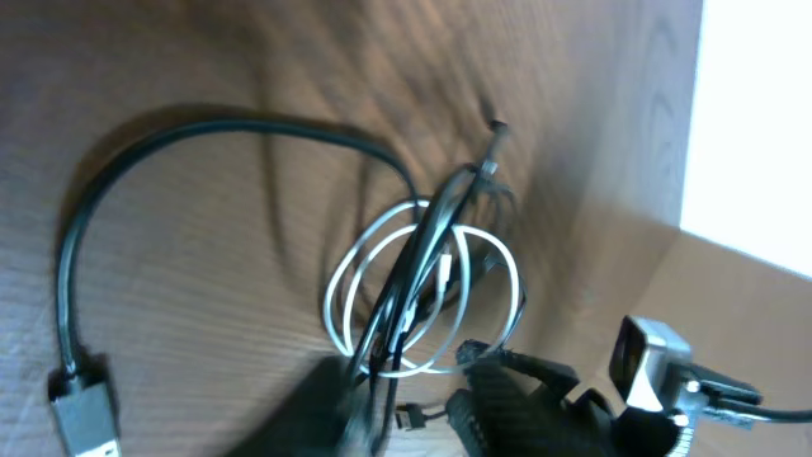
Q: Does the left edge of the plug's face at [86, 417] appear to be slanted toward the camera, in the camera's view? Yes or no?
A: Yes.
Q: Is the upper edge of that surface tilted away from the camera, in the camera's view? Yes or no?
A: No.
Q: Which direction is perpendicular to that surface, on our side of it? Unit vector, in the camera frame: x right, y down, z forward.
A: [0.69, 0.37, -0.62]
